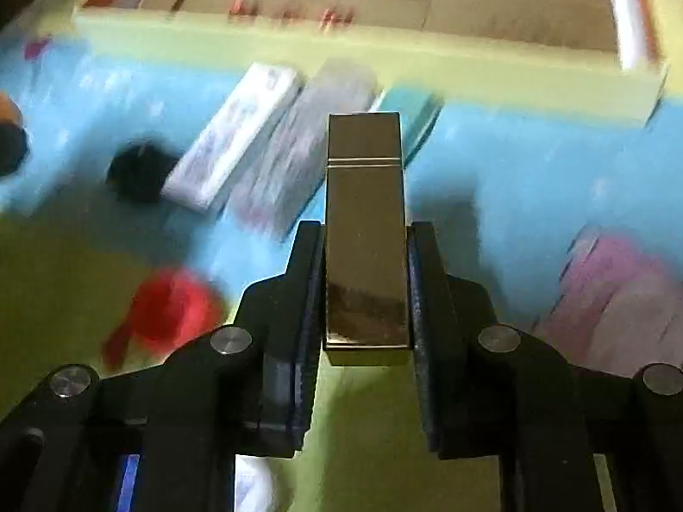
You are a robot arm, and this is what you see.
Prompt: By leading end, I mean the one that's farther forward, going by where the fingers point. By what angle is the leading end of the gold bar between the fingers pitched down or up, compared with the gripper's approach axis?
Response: Up by 38 degrees.

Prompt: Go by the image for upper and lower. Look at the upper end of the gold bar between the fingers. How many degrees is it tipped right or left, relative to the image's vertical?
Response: Left by 1 degree.

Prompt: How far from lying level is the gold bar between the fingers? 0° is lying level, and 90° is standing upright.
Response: 8 degrees.

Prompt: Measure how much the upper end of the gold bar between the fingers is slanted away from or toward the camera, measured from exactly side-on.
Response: Away by 24 degrees.

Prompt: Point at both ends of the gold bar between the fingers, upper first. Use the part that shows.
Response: column 364, row 113 and column 368, row 364

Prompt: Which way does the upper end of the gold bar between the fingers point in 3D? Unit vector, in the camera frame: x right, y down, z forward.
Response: (0.01, -0.94, 0.35)

